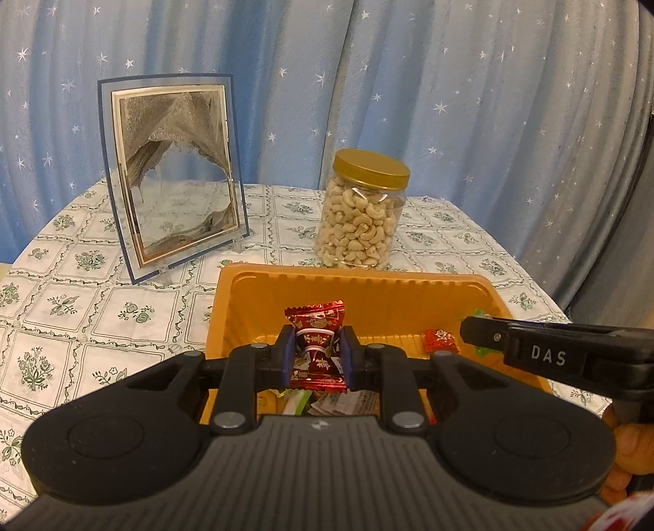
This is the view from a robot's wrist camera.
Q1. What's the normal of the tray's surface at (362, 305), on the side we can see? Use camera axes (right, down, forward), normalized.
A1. [0.15, 0.44, -0.89]

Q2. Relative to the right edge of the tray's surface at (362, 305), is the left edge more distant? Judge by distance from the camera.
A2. No.

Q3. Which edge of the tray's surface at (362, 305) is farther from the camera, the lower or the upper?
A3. The lower edge.

